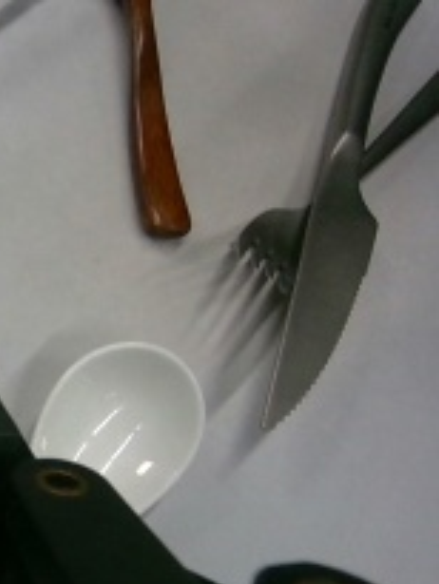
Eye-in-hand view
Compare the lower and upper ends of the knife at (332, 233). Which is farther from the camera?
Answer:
The upper end.
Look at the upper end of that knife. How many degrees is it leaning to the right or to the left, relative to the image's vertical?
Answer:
11° to the right.
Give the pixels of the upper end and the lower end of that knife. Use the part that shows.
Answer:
(378, 0) and (295, 434)
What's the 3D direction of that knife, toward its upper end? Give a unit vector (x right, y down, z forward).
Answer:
[0.16, -0.76, 0.63]
